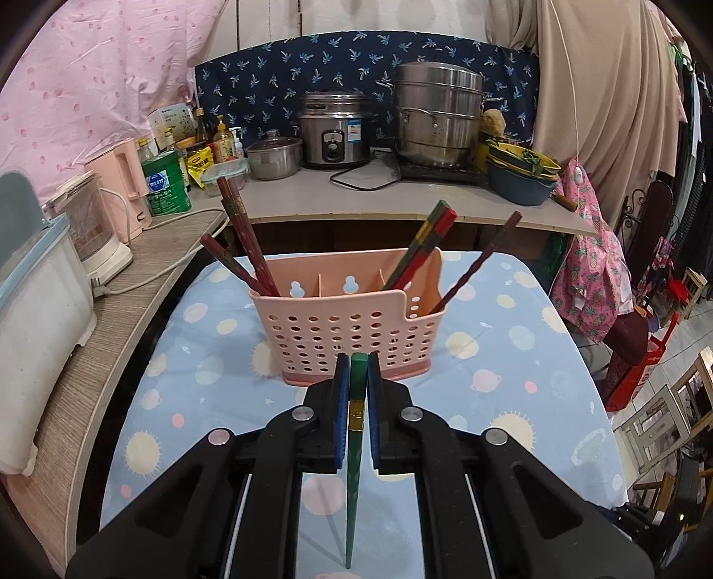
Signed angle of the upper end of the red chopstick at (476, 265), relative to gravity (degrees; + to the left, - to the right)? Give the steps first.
Ends: upper (519, 212); lower (430, 316)
Axis, lower to upper (right, down, forward): [0.47, -0.68, -0.56]
Up: [-0.03, -0.74, -0.67]
Result: -25
